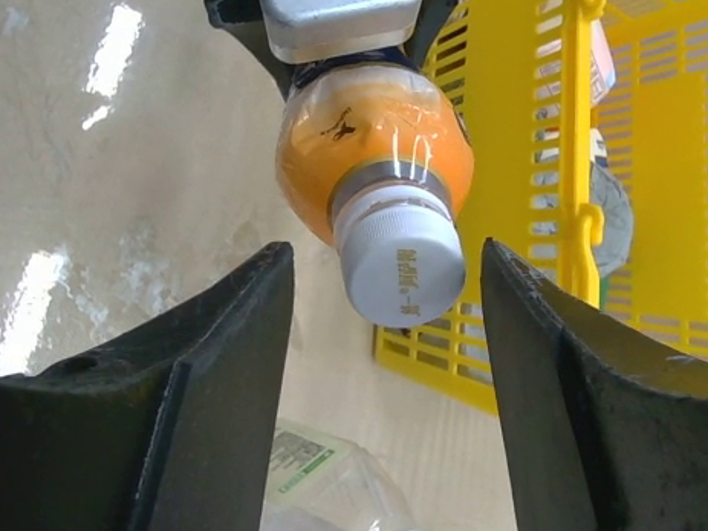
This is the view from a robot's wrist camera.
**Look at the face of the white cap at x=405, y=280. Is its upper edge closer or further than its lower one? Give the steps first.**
Normal (right, down, forward): (0.01, 0.58, -0.82)
Result: closer

